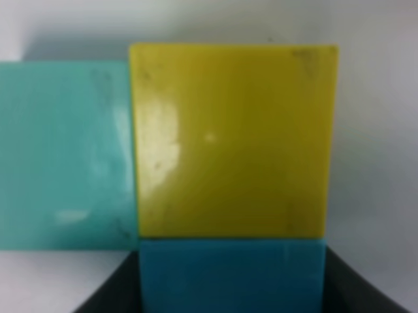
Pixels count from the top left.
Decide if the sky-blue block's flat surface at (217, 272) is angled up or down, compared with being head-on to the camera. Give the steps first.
Normal (right, down, forward): x=-0.03, y=0.24, z=-0.97
Result: down
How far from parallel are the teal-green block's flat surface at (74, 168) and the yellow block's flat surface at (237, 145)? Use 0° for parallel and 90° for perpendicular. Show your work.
Normal (right, down, forward): x=-0.20, y=0.20, z=-0.96
Other normal: x=0.00, y=0.21, z=-0.98
Result: 12 degrees
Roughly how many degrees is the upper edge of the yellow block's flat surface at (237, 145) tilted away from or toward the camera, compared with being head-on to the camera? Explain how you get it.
Normal (right, down, forward): x=0.00, y=0.21, z=-0.98
Result: 10 degrees toward
